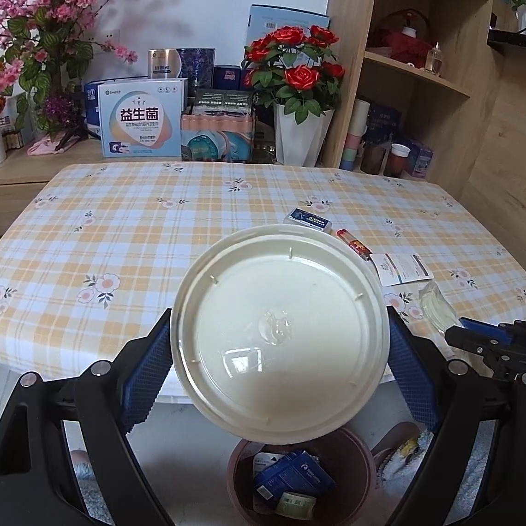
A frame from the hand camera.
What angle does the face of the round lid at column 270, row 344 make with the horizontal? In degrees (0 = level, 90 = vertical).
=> 25 deg
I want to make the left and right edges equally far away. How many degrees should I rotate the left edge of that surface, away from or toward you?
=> turn it 4 deg toward me
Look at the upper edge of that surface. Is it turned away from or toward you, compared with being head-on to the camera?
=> away
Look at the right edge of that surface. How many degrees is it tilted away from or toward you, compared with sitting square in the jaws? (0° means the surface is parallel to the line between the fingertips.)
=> 3 deg toward
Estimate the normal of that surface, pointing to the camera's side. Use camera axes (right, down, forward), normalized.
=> x=-0.08, y=-0.43, z=-0.90
